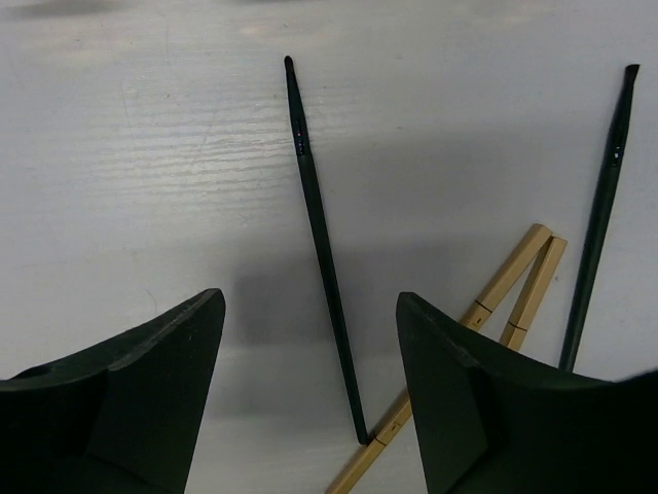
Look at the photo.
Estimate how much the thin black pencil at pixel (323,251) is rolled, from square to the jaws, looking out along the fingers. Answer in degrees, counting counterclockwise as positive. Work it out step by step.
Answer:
Ends: upper (284,57); lower (363,444)
Axis, lower to upper (right, down, forward): x=-0.19, y=-0.96, z=-0.18
Fingers: x=0.00, y=-0.76, z=0.65
Result: 15
